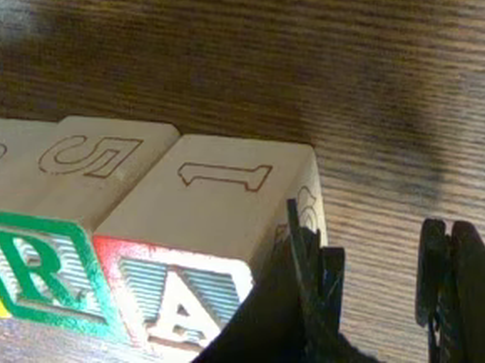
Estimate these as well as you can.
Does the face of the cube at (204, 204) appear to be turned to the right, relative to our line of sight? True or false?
False.
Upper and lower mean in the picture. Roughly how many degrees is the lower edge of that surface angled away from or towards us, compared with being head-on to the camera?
49 degrees towards us.
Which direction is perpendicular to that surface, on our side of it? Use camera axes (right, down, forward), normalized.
[-0.19, -0.76, -0.62]
